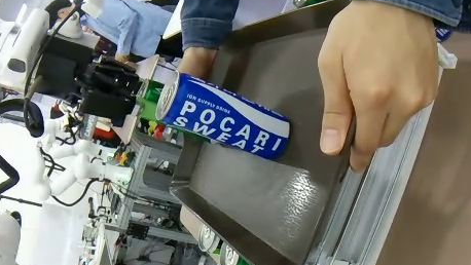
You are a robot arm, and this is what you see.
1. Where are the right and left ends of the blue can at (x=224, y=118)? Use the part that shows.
(x=287, y=143) and (x=160, y=95)
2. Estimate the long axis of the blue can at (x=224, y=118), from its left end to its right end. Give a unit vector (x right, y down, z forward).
[0.84, 0.32, 0.44]
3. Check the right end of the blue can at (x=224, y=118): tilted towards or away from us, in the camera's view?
away from us
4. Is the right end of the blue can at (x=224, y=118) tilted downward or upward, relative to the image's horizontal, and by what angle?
downward by 21 degrees
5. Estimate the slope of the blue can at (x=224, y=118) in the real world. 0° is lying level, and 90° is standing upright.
89 degrees
